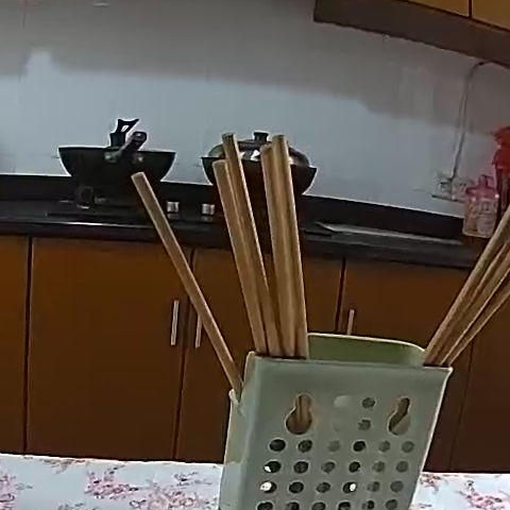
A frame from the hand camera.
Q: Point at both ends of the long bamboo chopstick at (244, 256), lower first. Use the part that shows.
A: (264, 354) and (222, 158)
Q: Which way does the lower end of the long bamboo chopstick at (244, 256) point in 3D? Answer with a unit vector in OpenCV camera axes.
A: (0.17, 0.84, 0.52)
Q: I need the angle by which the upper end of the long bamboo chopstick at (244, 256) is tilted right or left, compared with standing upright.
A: left by 17°
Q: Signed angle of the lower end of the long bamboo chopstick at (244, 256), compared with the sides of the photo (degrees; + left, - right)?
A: -12
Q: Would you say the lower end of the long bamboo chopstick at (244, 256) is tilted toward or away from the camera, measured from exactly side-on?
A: away from the camera
